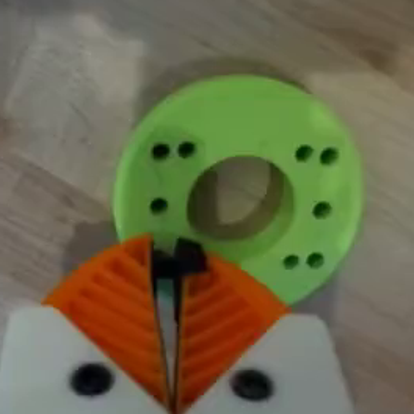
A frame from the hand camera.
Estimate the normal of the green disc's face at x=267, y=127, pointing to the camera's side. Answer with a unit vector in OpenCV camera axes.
(0.11, 0.29, -0.95)
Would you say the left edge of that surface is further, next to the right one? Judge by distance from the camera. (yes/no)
no
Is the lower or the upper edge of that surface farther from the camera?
lower
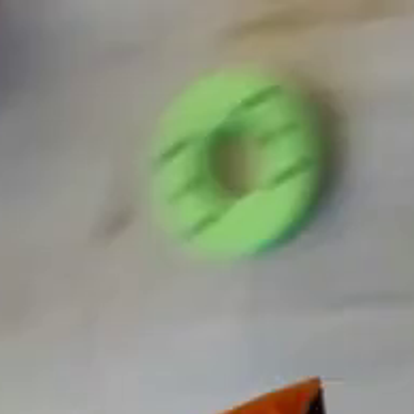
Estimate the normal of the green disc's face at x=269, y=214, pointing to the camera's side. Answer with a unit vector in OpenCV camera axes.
(-0.57, -0.04, -0.82)
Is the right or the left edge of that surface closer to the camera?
right
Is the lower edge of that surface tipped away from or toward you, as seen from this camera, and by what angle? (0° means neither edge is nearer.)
3 deg toward
